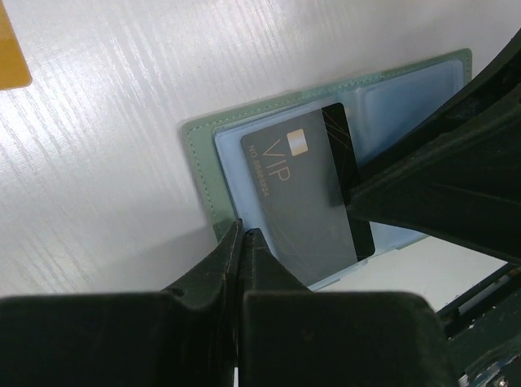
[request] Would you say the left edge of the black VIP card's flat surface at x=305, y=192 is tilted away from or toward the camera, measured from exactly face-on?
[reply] toward
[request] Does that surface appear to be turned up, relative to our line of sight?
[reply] no
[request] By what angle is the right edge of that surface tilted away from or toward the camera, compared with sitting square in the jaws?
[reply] away by 17°
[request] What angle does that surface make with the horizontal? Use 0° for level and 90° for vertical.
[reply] 4°
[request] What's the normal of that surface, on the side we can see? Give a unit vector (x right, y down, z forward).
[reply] (0.28, 0.18, -0.94)
